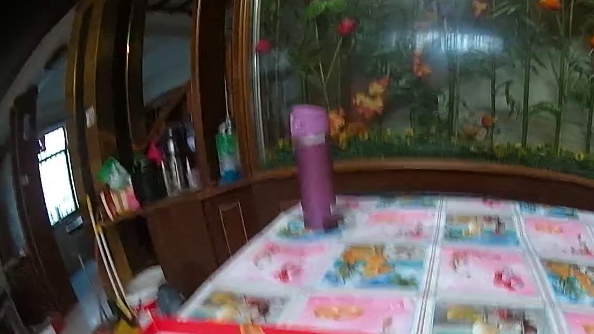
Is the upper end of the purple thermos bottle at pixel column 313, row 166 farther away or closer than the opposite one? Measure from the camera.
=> Closer.
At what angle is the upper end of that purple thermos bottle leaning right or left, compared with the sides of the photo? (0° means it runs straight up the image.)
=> Left by 6°.
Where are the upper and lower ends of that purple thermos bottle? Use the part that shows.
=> column 308, row 103 and column 321, row 229
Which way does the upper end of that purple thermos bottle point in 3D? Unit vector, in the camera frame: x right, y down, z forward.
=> x=-0.15, y=-0.98, z=-0.14
